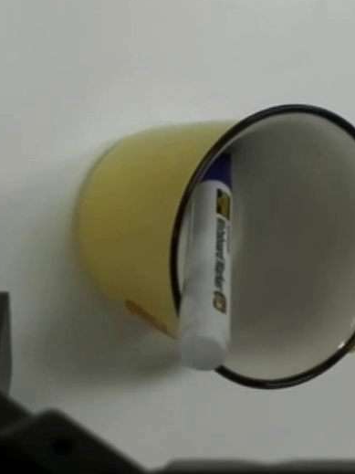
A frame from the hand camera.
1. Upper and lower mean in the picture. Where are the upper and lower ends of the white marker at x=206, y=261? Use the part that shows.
x=213, y=153 and x=199, y=369
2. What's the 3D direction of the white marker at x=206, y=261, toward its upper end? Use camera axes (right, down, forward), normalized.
[0.07, -0.55, 0.83]
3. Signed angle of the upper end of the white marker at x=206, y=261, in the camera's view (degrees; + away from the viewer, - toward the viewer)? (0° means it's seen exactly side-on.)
56
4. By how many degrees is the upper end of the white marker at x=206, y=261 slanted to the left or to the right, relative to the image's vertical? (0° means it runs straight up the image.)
to the right by 4 degrees
